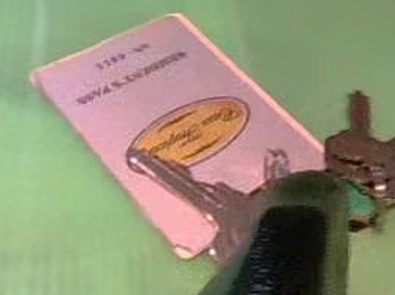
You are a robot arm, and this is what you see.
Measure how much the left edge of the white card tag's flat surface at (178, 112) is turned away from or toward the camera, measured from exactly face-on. 3 degrees away from the camera
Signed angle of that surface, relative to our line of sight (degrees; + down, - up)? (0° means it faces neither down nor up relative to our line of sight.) -44
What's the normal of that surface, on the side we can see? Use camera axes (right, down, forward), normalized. [-0.02, -0.66, -0.75]
